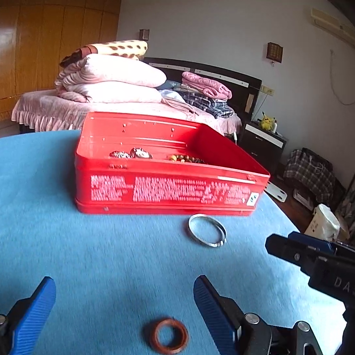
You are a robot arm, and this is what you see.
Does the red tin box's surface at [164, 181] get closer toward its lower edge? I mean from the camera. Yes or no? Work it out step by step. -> Normal (right, down, forward): [0.31, 0.49, -0.81]
Result: no
